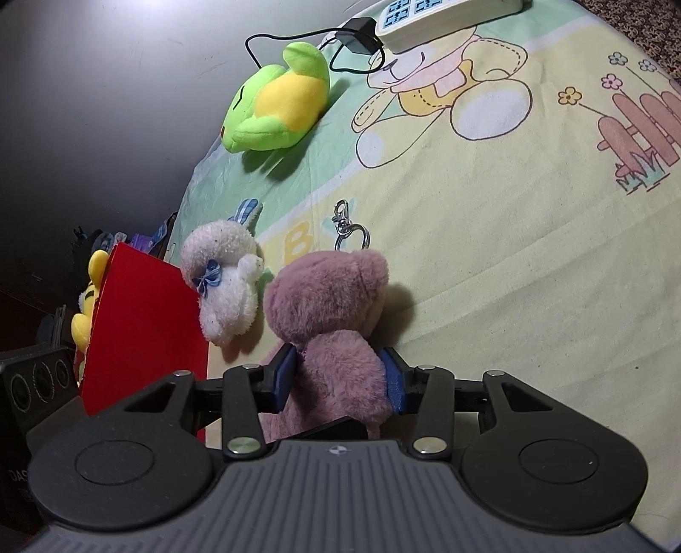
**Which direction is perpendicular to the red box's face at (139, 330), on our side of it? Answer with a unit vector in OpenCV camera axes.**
[0.77, -0.39, -0.51]

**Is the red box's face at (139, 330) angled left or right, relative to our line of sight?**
Right.

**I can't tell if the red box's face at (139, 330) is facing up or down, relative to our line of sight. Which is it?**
Up.

